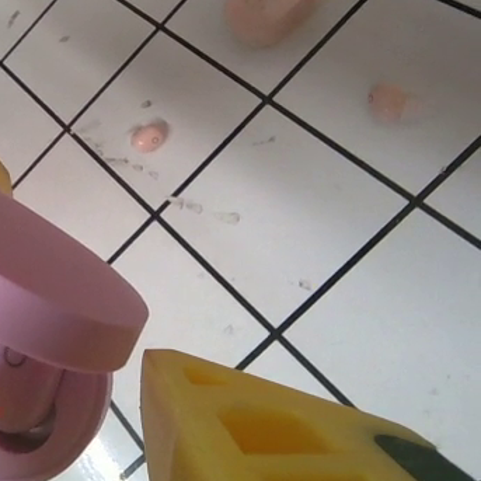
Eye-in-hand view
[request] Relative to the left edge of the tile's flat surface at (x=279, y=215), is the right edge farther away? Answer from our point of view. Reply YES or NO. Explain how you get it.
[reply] Normal (right, down, forward): x=-0.20, y=-0.21, z=-0.96
Result: NO
